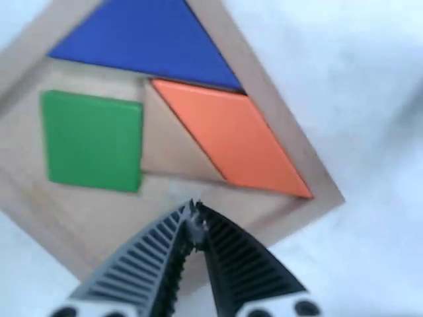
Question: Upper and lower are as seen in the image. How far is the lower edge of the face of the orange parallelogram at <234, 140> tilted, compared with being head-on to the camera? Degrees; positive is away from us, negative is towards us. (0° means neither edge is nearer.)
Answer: 19

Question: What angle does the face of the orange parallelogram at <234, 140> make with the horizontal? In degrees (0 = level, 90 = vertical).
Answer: 2 degrees

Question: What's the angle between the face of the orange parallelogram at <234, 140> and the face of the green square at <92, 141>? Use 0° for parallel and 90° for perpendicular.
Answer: 2 degrees

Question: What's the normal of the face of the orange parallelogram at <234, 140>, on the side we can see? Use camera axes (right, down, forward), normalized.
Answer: x=-0.01, y=0.38, z=-0.93

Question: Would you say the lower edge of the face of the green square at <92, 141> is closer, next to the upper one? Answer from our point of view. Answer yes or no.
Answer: No

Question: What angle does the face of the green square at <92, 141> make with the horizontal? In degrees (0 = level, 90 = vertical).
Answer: 4 degrees

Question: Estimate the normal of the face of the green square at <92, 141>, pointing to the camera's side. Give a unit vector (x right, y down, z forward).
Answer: x=-0.01, y=0.41, z=-0.91

